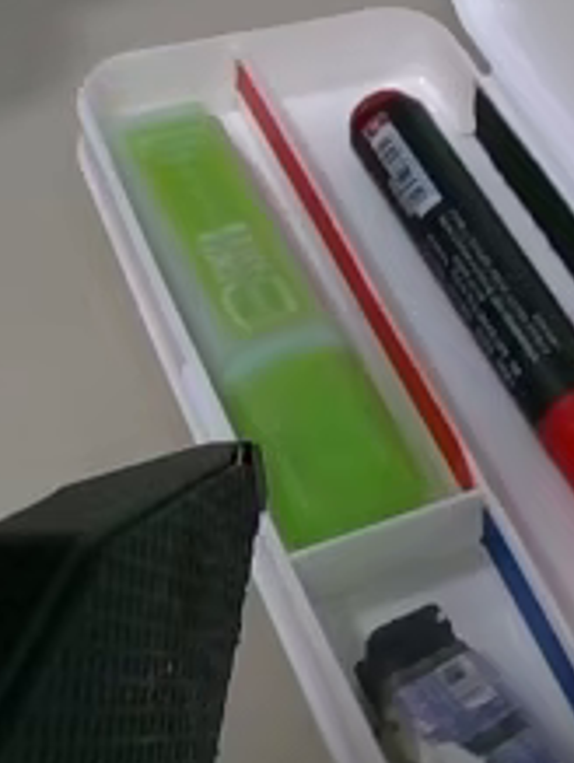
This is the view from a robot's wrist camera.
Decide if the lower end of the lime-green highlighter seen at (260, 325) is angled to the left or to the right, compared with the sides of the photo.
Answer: Right.
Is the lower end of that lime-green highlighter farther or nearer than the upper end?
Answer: Nearer.
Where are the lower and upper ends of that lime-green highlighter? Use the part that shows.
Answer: (368, 529) and (147, 112)
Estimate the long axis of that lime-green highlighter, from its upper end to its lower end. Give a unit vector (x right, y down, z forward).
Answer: (0.35, 0.68, -0.65)
